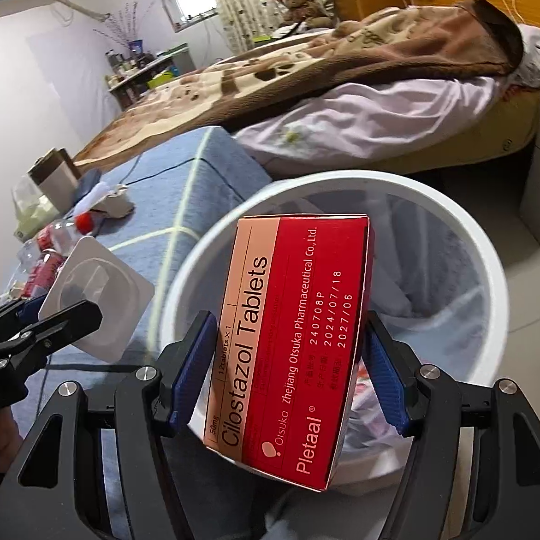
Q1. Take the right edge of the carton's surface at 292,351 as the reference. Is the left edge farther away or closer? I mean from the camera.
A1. farther away

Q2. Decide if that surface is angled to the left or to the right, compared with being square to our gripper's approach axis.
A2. to the left

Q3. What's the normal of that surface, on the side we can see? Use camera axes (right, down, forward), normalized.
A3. x=-0.45, y=-0.23, z=-0.86

